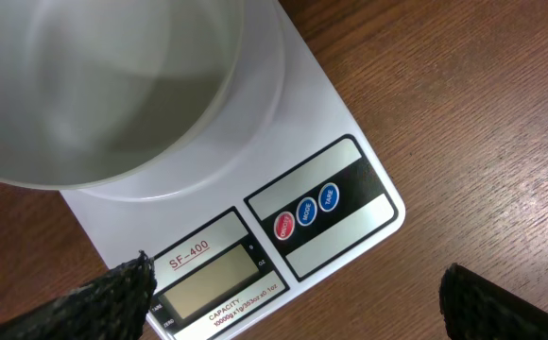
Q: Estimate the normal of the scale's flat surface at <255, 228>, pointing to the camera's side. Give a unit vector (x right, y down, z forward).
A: (0.00, 0.06, -1.00)
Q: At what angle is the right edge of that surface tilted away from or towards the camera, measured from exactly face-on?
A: towards the camera by 4°
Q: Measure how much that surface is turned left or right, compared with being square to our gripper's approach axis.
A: right by 6°
